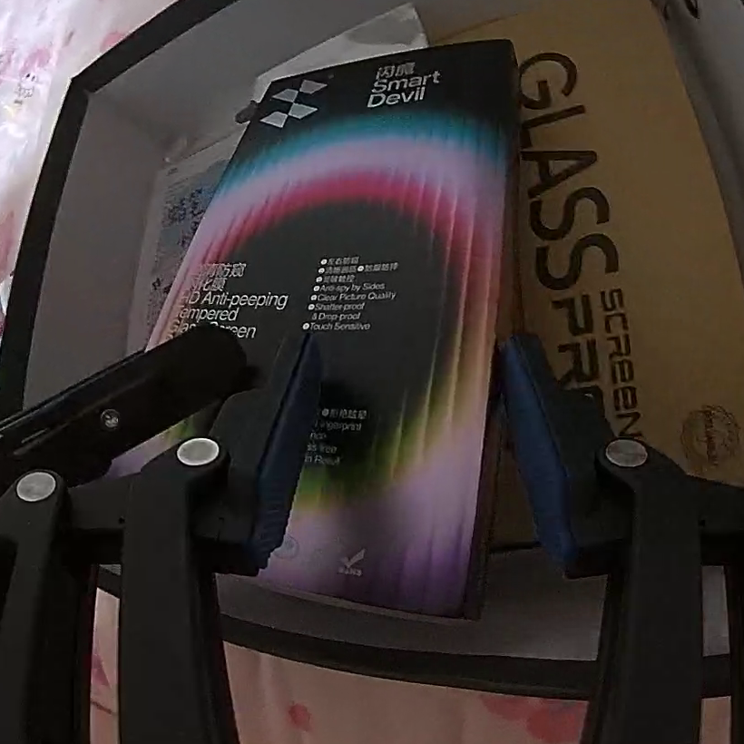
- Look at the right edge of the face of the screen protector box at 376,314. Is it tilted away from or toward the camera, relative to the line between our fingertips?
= Toward the camera.
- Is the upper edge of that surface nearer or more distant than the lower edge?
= More distant.
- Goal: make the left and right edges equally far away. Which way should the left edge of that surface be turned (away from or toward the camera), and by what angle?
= Turn it toward the camera by 22°.
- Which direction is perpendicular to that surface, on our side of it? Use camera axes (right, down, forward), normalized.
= (-0.34, -0.37, -0.86)
